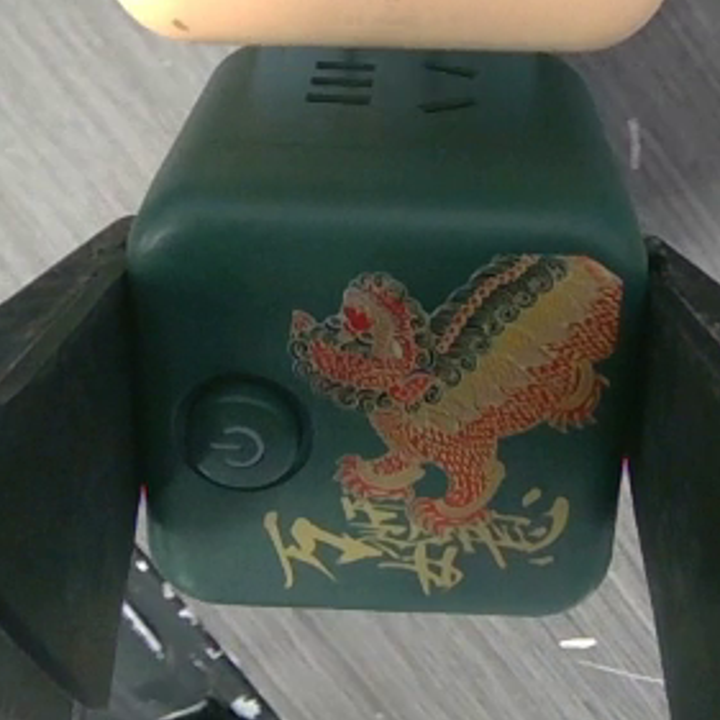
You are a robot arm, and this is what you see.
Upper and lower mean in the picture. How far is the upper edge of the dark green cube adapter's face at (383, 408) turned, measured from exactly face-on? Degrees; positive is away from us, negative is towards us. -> -35
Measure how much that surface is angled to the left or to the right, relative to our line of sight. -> left by 4 degrees
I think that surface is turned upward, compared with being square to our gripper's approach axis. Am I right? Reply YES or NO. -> YES
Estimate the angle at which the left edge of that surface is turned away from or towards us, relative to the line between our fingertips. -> away by 3 degrees
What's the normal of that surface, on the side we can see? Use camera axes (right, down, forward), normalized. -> x=-0.08, y=0.54, z=-0.84
